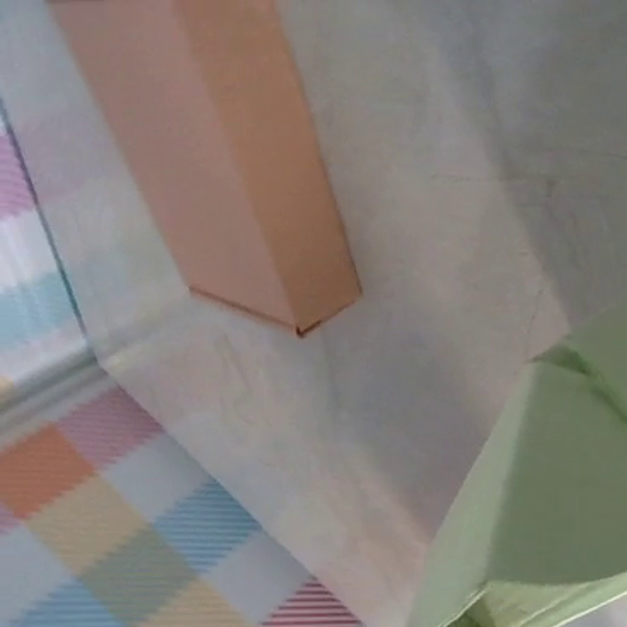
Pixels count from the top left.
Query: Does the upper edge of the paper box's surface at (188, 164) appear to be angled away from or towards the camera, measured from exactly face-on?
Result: Towards.
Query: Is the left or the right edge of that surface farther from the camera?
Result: Left.
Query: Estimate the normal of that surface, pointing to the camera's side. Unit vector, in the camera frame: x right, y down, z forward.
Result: x=-0.74, y=0.50, z=-0.45
